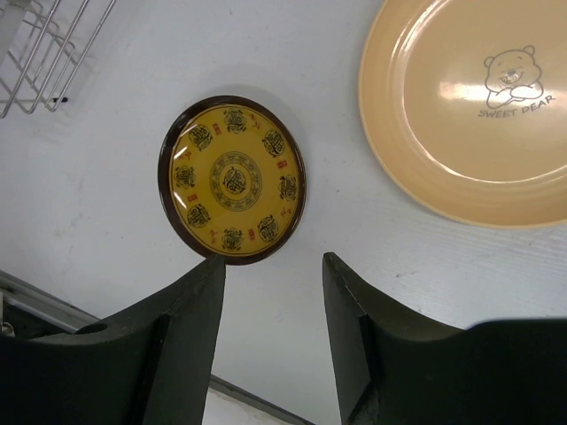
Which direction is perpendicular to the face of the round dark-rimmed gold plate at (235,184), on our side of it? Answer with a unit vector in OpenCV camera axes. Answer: [-0.39, 0.17, -0.91]
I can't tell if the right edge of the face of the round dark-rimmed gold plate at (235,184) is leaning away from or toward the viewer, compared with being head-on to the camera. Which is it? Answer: toward
